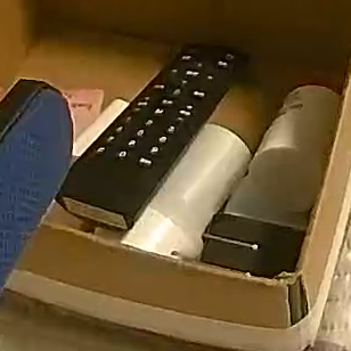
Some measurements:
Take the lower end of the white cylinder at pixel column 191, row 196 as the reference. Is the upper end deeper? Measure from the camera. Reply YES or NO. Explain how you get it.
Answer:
Ends: upper column 233, row 133; lower column 149, row 259
Axis, lower to upper (right, down, forward): x=0.48, y=-0.67, z=0.57
Result: YES
